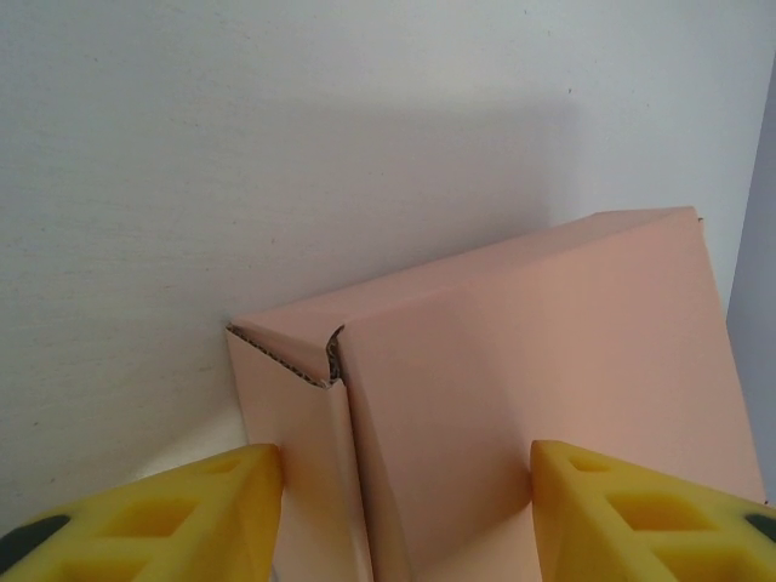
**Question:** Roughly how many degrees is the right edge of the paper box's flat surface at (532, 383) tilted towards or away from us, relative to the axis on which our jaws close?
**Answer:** 35° away.

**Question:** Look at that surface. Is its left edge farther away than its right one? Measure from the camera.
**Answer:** Nope.

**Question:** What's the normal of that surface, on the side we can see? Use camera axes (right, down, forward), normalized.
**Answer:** (0.57, -0.08, -0.82)

